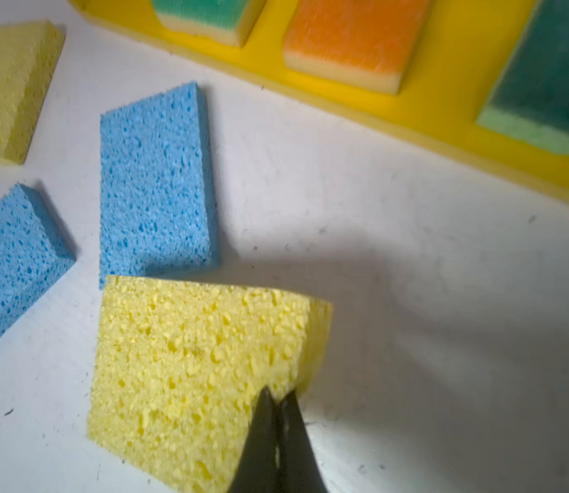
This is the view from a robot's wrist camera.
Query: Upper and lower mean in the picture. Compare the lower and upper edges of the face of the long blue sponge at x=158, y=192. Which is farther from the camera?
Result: the upper edge
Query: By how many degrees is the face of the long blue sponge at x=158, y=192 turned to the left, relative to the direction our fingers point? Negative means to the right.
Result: 17
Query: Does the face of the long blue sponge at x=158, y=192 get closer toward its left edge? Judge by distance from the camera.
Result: no
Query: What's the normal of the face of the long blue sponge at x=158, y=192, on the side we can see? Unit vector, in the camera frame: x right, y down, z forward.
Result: x=-0.20, y=-0.20, z=-0.96
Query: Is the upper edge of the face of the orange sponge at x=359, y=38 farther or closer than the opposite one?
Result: farther
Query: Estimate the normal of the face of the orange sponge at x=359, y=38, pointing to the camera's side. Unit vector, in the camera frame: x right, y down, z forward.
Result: x=-0.24, y=-0.12, z=-0.96
